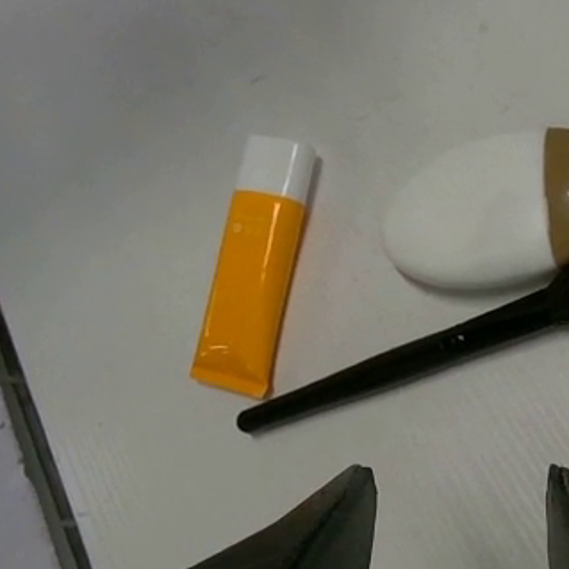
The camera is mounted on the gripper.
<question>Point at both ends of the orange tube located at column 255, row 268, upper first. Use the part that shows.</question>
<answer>column 285, row 137 and column 227, row 393</answer>
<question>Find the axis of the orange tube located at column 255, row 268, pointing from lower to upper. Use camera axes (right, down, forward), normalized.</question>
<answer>[0.24, -0.97, 0.03]</answer>
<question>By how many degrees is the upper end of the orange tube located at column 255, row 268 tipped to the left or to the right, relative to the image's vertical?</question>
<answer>13° right</answer>
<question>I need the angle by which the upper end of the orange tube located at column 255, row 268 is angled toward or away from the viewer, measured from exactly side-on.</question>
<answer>2° away</answer>
